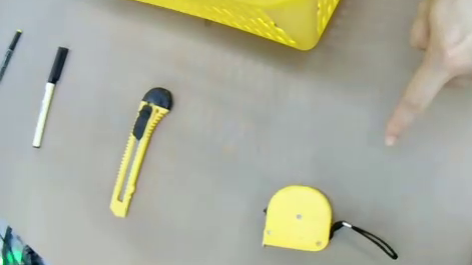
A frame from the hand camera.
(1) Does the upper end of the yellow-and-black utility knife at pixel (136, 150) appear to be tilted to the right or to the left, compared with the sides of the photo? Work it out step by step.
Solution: Ends: upper (160, 87); lower (115, 215)
Result: To the right.
